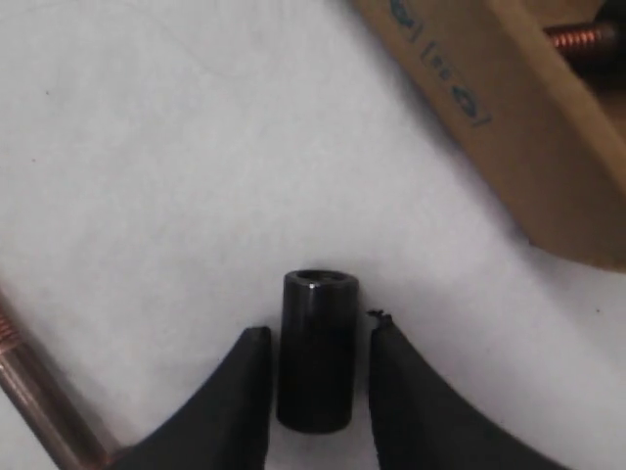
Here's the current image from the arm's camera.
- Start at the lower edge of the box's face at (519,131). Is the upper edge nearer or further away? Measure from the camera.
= Nearer
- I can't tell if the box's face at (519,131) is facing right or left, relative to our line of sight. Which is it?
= Left
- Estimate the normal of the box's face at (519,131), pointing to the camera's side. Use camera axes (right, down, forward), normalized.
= [-0.81, 0.59, -0.04]
